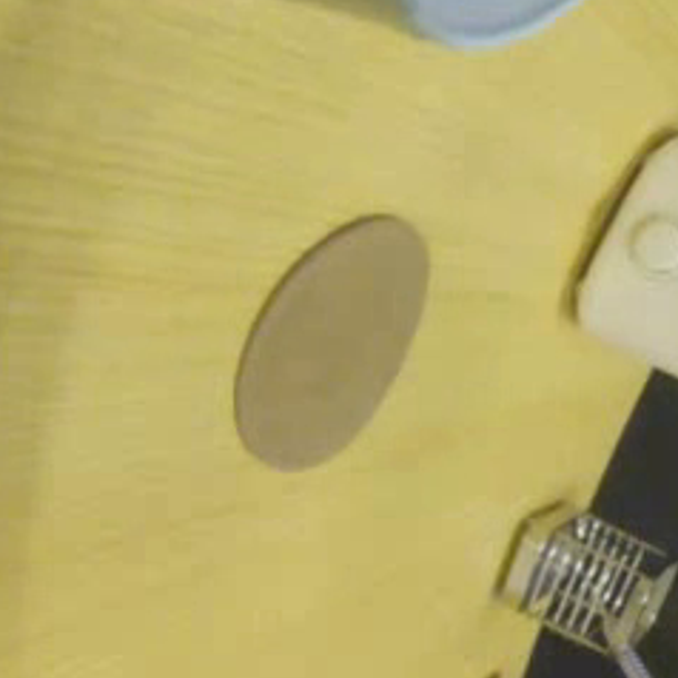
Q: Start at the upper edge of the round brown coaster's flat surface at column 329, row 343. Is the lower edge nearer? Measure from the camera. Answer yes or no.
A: no
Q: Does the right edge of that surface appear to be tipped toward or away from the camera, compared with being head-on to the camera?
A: away
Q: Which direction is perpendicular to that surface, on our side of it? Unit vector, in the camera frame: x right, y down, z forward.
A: [0.75, 0.40, -0.53]
